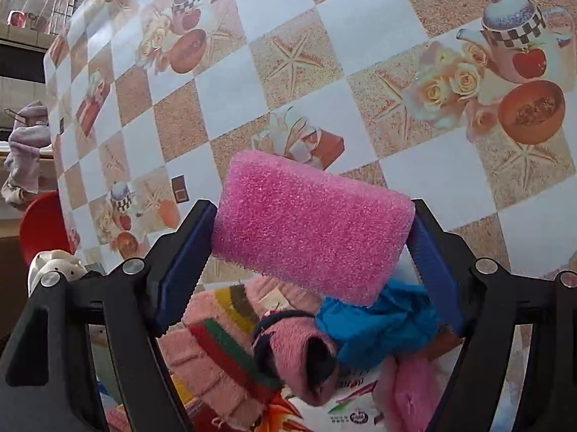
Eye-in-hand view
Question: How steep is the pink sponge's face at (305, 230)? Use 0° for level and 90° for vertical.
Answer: 16 degrees

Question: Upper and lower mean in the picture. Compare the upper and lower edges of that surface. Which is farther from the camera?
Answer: The lower edge

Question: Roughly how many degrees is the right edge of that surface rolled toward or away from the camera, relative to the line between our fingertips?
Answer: 6 degrees toward the camera

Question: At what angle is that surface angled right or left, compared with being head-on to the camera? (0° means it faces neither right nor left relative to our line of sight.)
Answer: 7 degrees left

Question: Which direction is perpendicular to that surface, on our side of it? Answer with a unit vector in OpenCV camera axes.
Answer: (-0.17, 0.20, -0.96)

